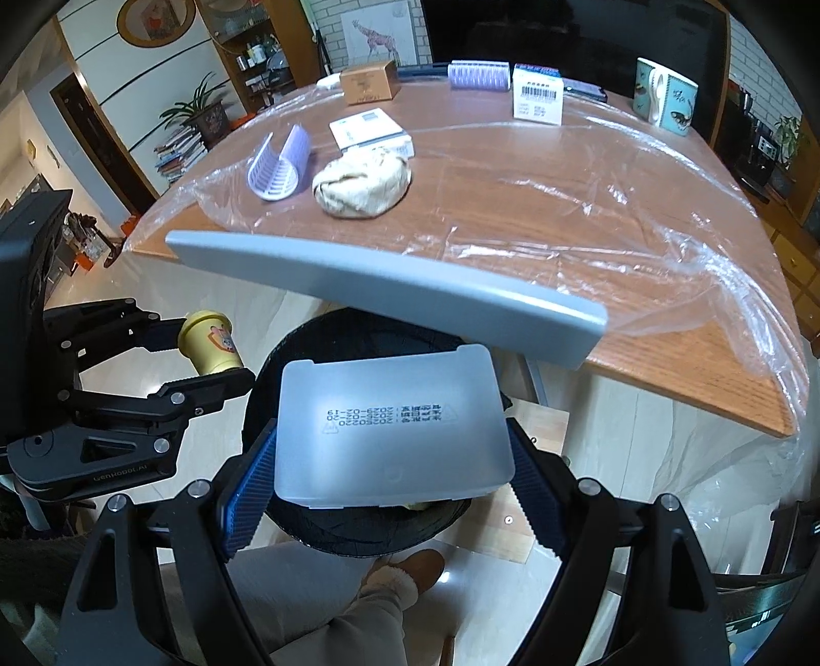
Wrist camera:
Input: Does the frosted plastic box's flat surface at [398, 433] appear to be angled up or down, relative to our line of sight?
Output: Up
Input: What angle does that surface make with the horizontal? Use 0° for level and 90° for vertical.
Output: 7 deg
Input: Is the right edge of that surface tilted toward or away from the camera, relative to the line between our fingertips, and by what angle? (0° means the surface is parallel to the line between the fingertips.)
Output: Toward by 5 deg
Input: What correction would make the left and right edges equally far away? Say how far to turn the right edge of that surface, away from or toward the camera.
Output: Turn it away from the camera by 4 deg
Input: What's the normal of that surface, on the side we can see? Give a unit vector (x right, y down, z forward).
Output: (-0.04, -0.56, -0.83)
